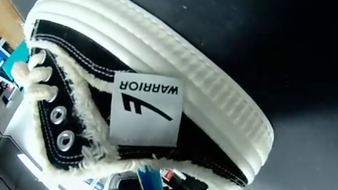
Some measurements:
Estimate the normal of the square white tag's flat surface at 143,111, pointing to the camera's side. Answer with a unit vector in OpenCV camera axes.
[0.20, -0.10, -0.97]

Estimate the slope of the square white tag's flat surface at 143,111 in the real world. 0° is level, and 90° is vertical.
79 degrees

